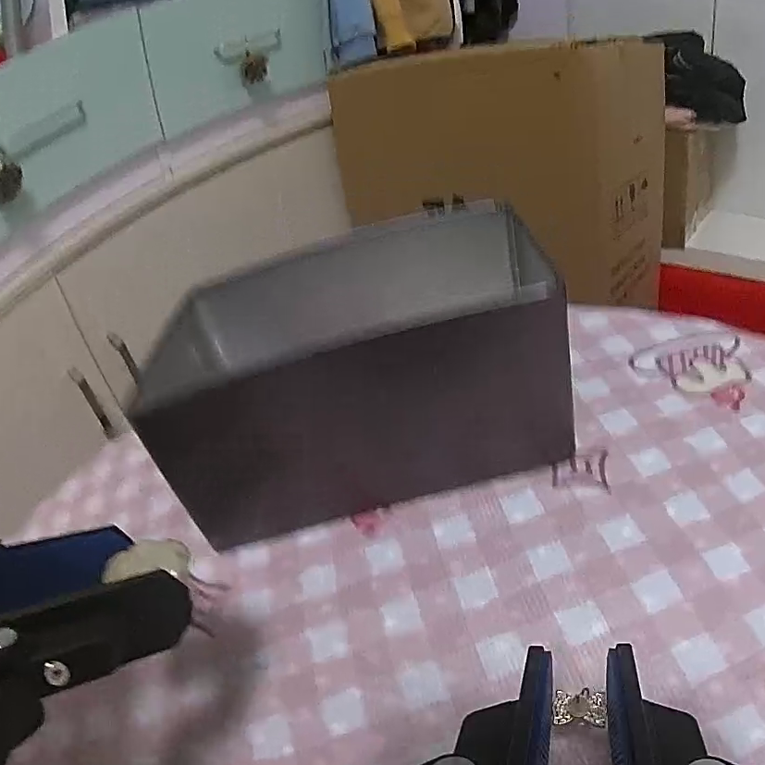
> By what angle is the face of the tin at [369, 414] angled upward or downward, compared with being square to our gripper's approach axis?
Down by 33 degrees
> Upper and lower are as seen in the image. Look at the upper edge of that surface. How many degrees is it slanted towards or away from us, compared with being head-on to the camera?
Towards by 35 degrees
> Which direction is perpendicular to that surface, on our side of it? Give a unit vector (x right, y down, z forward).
[0.06, 0.52, -0.85]
